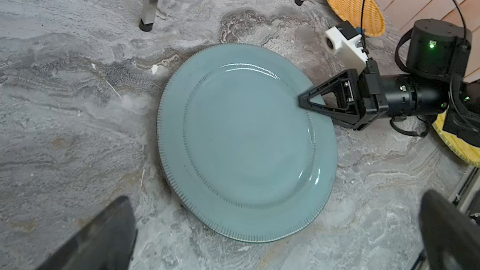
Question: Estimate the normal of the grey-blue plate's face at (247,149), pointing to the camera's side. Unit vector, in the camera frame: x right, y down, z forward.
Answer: x=0.36, y=-0.37, z=-0.86

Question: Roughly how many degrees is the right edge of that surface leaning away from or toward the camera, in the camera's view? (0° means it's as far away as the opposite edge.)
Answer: 24 degrees away from the camera

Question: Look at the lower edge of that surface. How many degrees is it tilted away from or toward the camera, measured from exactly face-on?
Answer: 21 degrees toward the camera

